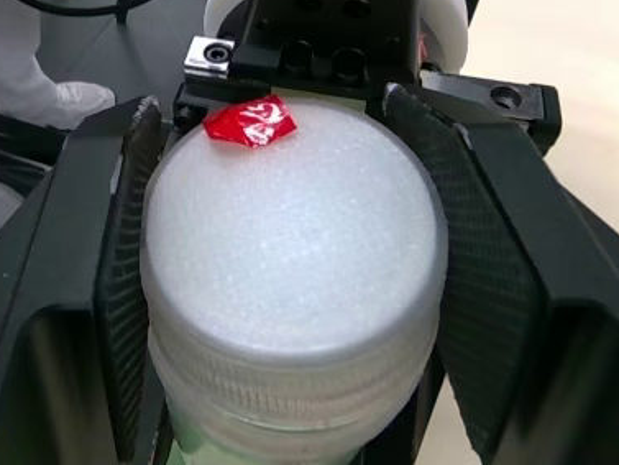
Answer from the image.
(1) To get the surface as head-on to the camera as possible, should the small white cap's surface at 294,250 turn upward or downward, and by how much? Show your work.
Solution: Normal (right, down, forward): x=0.05, y=-0.47, z=-0.88
Result: turn it 26° downward
